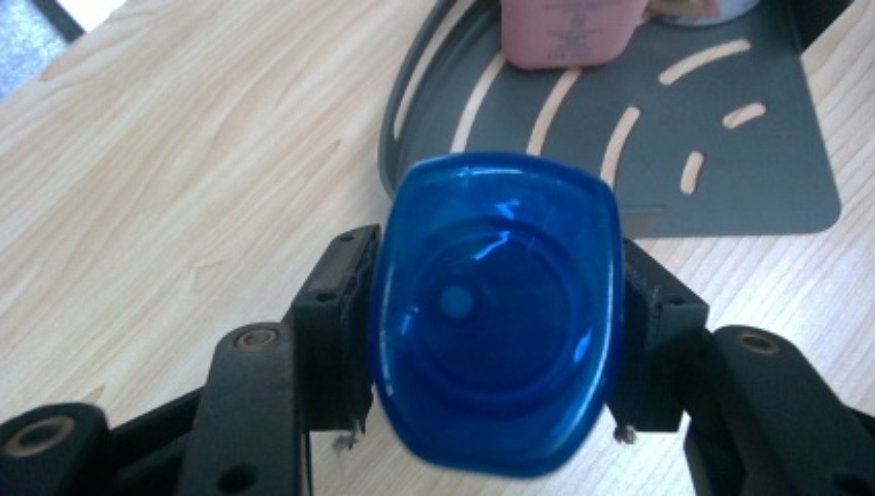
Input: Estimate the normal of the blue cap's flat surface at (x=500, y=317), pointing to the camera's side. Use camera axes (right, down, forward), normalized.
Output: [-0.09, -0.21, -0.97]
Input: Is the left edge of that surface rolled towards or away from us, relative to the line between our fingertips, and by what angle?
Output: 5° away from us
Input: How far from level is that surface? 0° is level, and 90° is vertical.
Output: 4°
